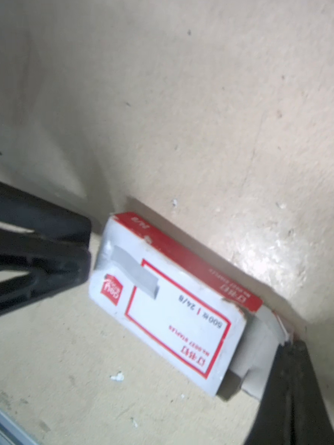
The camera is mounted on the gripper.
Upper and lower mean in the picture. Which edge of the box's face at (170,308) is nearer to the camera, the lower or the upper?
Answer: Upper
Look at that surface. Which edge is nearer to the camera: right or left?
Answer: Right
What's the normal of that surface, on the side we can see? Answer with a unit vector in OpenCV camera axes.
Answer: (-0.67, 0.14, -0.73)
